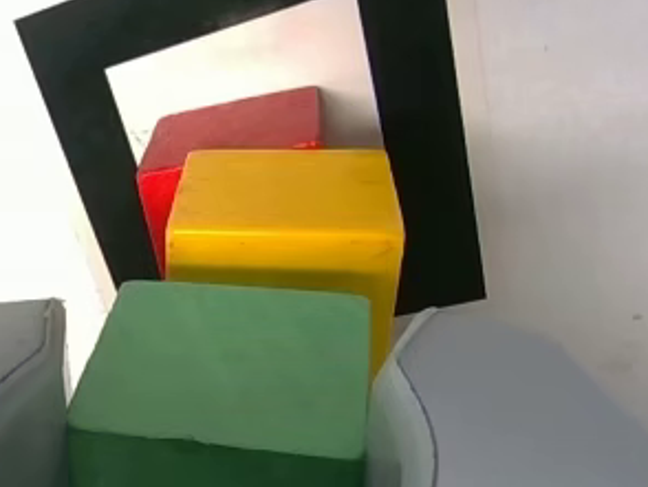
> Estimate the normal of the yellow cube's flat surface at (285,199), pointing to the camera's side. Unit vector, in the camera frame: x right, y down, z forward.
(0.01, -0.88, -0.47)
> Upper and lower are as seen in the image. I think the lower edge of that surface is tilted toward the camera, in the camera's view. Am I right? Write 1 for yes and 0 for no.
1
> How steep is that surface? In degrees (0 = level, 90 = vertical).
88°
